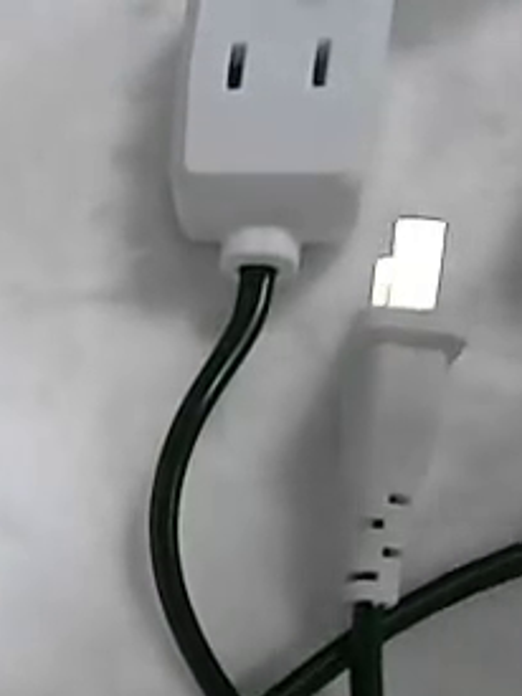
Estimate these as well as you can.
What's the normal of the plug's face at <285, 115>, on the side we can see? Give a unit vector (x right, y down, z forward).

[0.00, -0.33, -0.94]

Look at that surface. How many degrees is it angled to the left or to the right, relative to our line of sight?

0°

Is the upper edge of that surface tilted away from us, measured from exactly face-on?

Yes

